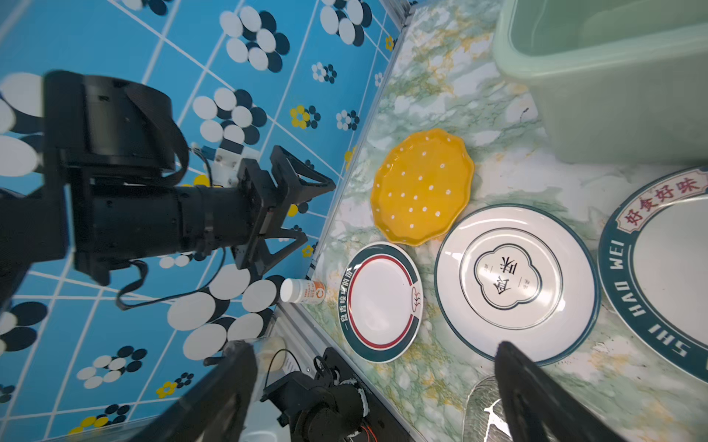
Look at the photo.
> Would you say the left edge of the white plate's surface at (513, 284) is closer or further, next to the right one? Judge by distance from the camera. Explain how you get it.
Normal (right, down, forward): [-0.72, -0.21, -0.66]
Result: Further
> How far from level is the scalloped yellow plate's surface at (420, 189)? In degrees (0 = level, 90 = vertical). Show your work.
Normal (right, down, forward): [-0.69, -0.26, -0.68]
Up: [-0.68, -0.27, -0.68]
Result: 1 degree
